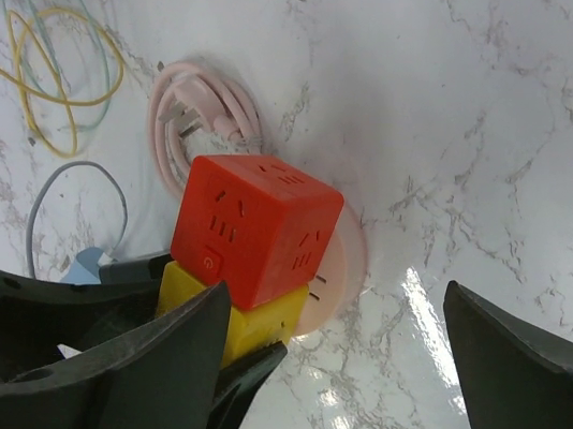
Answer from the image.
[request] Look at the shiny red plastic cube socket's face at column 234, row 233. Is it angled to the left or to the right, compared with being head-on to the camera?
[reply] to the left
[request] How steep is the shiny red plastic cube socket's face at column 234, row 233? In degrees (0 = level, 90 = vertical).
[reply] 3 deg
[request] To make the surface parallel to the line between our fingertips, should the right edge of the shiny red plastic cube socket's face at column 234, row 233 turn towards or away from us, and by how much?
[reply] turn it away from us by 27 deg
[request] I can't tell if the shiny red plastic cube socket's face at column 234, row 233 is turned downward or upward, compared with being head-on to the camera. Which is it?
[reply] downward
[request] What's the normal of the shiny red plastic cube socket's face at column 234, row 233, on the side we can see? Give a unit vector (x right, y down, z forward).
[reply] x=-0.56, y=0.09, z=-0.83
